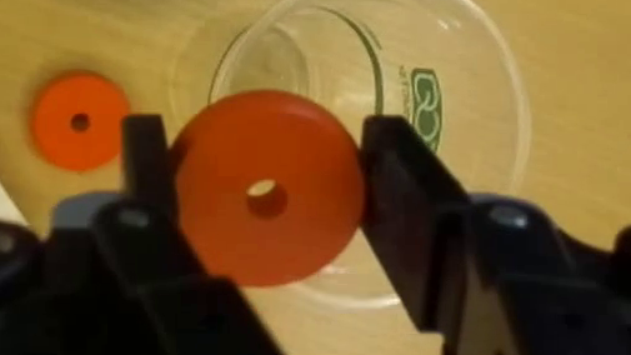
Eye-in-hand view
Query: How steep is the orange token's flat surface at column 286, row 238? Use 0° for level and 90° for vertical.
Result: 15°
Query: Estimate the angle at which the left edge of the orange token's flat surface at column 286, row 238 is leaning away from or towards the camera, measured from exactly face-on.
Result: Towards the camera by 5°
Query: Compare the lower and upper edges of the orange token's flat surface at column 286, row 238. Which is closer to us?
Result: The upper edge
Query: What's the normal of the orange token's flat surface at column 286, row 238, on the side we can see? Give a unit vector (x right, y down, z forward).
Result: (0.11, 0.23, -0.97)
